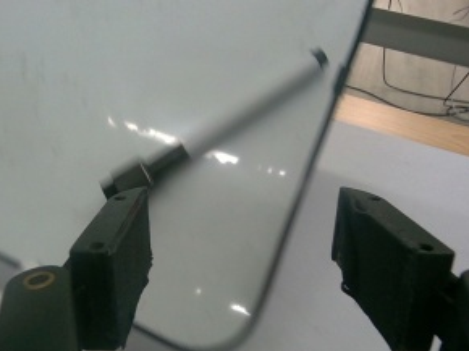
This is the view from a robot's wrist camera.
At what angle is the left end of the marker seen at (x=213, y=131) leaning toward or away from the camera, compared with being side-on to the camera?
1 degree away.
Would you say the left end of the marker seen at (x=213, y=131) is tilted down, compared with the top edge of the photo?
Yes.
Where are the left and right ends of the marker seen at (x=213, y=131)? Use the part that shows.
(x=107, y=199) and (x=327, y=58)
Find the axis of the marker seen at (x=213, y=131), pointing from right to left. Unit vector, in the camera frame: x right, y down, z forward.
(-0.85, 0.52, 0.03)
